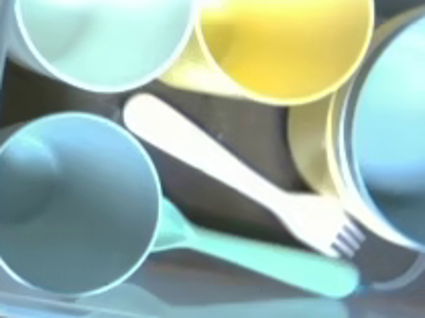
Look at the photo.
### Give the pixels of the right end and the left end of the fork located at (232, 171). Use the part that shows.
(357, 250) and (125, 104)

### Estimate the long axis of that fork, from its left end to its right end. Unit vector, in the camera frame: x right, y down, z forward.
(0.71, 0.50, 0.49)

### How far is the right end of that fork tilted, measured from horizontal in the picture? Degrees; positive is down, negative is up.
32

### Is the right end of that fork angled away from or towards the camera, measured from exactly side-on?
Away.

